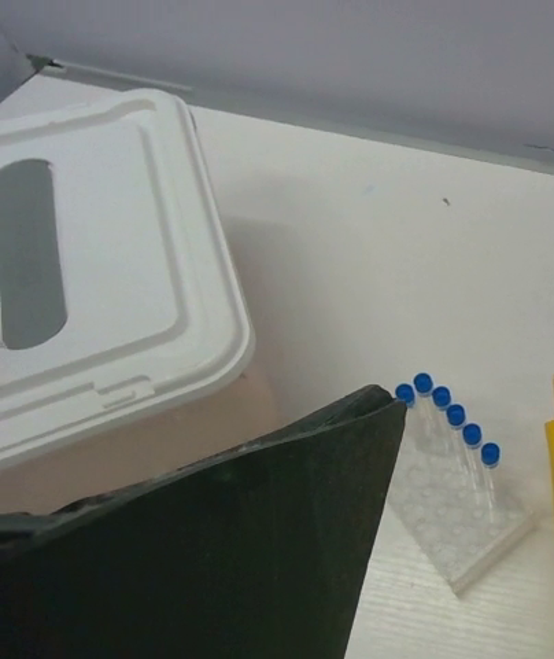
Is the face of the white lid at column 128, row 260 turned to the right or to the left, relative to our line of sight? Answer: to the left
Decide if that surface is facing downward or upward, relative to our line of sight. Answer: upward
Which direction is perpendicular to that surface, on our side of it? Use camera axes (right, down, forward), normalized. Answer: (-0.35, -0.53, -0.77)
